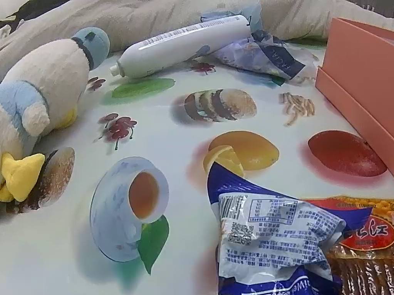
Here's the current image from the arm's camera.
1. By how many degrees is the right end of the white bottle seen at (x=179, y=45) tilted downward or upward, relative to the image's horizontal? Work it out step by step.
Ends: right (x=249, y=25); left (x=111, y=73)
Result: upward by 19 degrees
